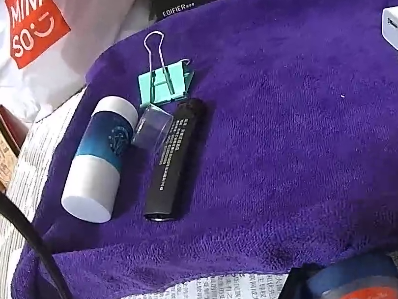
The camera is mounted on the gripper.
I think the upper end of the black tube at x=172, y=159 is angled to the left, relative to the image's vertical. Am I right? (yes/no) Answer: No
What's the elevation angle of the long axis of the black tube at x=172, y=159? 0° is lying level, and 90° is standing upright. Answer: 1°
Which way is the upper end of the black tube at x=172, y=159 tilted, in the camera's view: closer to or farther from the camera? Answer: Farther
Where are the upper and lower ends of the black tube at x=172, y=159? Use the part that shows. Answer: x=192, y=97 and x=157, y=222
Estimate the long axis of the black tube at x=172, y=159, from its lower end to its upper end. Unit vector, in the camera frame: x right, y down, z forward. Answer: (0.20, -0.80, 0.56)
